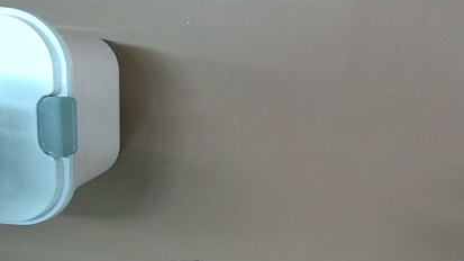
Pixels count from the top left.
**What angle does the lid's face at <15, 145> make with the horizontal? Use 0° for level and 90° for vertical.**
4 degrees

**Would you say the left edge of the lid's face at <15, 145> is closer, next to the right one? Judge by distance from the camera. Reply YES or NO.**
NO

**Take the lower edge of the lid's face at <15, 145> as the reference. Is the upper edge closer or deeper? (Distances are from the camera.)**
closer

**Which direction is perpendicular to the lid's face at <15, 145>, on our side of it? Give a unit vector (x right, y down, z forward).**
(-0.27, 0.14, -0.95)

